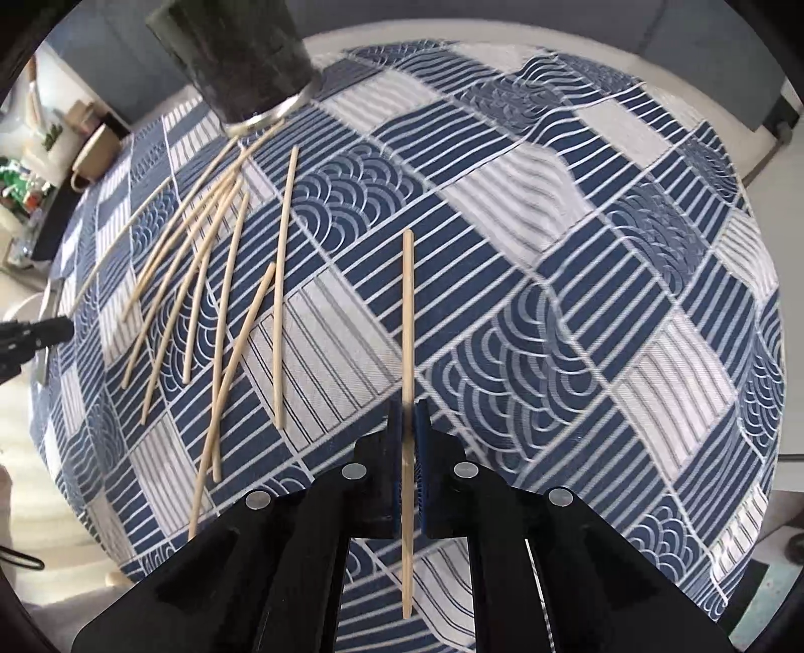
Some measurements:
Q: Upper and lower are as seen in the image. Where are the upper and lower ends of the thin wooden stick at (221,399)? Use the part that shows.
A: (275,263) and (191,540)
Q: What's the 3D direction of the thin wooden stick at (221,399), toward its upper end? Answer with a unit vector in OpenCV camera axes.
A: (0.35, -0.92, 0.17)
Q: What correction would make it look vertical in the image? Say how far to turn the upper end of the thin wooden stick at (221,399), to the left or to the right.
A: Turn it 17° to the left.
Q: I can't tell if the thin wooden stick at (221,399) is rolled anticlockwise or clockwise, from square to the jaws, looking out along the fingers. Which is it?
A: Clockwise.
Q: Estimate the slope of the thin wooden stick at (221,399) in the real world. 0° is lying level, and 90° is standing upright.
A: 1°.
